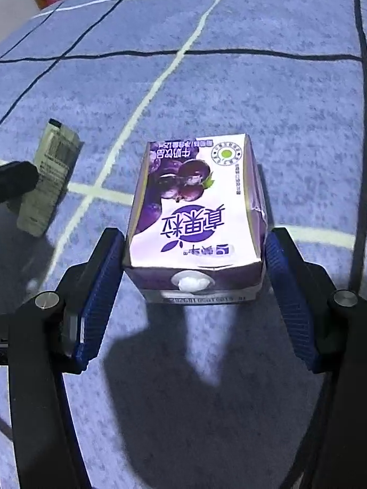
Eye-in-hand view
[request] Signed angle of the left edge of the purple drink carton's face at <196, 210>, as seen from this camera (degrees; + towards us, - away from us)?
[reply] -8
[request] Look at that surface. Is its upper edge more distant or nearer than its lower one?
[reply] more distant
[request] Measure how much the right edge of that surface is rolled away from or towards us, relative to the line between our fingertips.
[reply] 7 degrees towards us
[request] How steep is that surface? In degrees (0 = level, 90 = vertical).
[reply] 8 degrees
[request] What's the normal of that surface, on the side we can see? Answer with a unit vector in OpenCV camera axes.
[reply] x=-0.14, y=-0.49, z=-0.86
